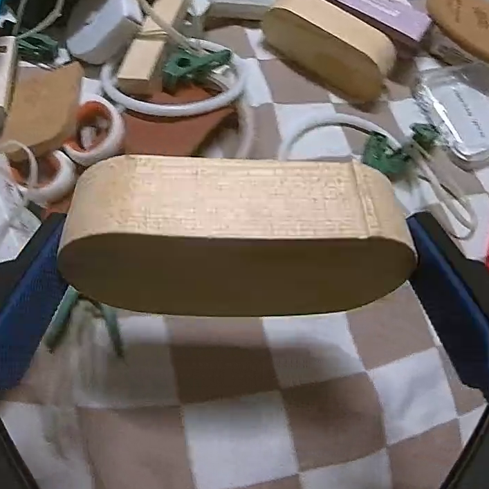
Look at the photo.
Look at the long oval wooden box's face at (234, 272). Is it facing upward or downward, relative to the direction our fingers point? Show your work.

Normal (right, down, forward): x=0.03, y=0.85, z=-0.52
Fingers: x=-0.03, y=-0.57, z=0.82
Result: downward

